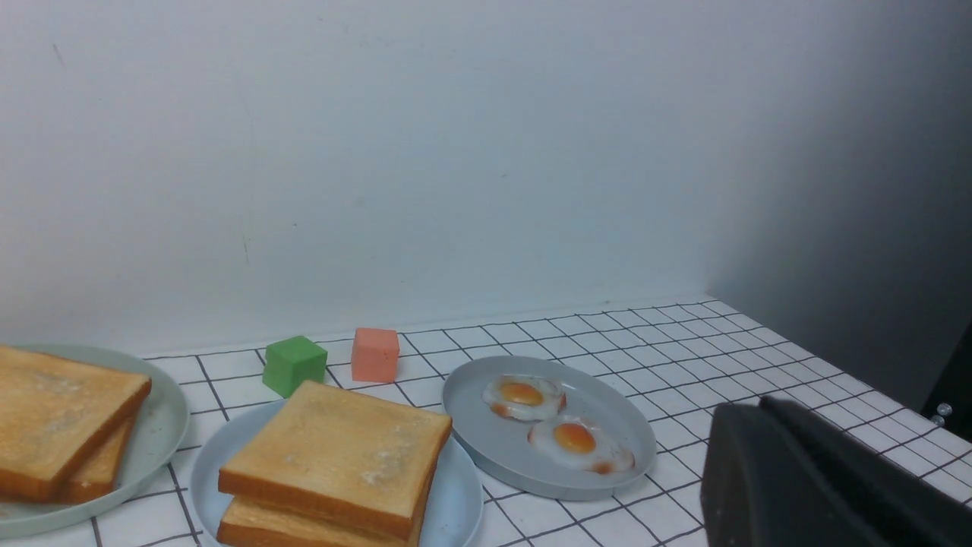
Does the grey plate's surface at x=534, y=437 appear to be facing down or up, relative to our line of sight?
Up
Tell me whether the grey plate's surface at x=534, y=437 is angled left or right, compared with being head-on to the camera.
Right
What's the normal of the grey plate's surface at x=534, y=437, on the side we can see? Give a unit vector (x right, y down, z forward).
(0.18, -0.90, -0.39)
